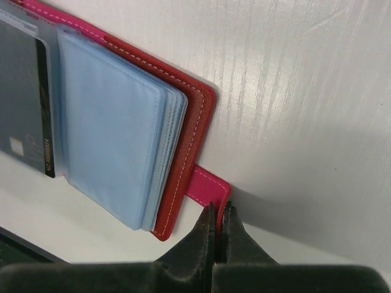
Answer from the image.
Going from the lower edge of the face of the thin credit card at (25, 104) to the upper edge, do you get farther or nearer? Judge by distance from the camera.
nearer
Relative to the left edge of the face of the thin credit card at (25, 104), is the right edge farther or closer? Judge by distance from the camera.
closer
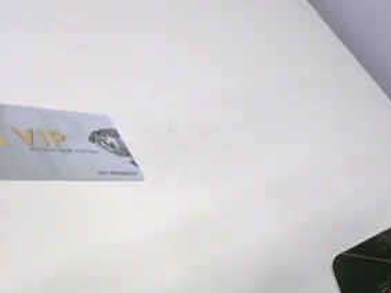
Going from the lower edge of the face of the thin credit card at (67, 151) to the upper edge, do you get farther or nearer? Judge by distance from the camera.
farther
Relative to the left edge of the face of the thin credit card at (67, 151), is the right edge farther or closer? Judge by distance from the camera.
farther
